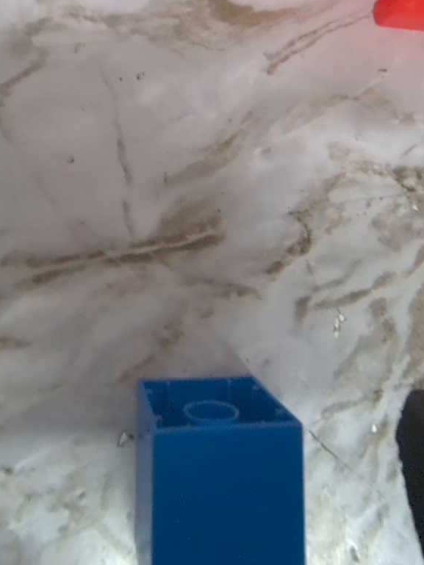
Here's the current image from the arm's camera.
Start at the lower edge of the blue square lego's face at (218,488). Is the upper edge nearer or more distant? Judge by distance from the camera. nearer
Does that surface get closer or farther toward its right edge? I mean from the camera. farther
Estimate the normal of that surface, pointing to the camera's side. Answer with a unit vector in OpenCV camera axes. (0.22, 0.11, -0.97)
